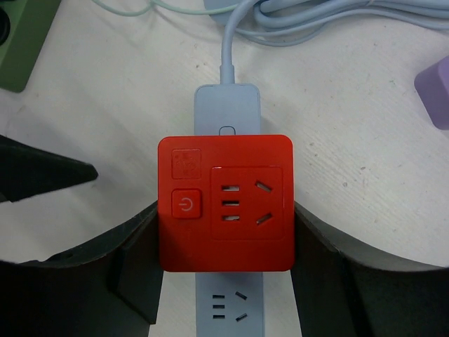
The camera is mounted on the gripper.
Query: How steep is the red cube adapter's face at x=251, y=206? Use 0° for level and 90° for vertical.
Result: 9 deg
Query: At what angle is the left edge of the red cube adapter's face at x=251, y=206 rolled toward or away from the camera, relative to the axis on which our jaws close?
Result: 2 deg away from the camera
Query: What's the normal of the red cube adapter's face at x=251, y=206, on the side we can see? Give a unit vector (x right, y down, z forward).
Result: x=-0.05, y=-0.07, z=-1.00
